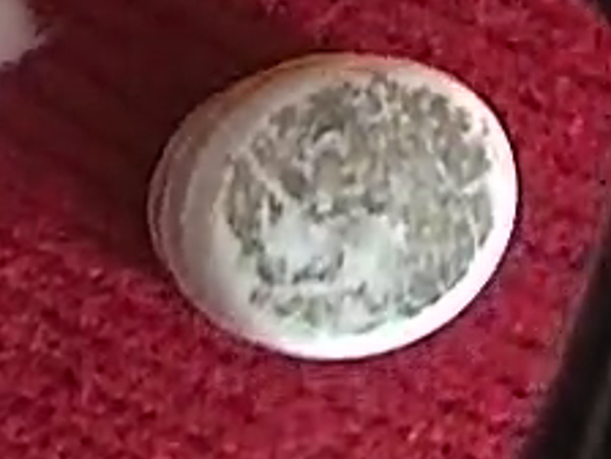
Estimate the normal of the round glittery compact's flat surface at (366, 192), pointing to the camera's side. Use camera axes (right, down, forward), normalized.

x=0.21, y=0.06, z=-0.98

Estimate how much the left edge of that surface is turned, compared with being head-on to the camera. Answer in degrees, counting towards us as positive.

14

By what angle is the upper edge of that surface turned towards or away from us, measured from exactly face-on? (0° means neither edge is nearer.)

Towards by 2 degrees.

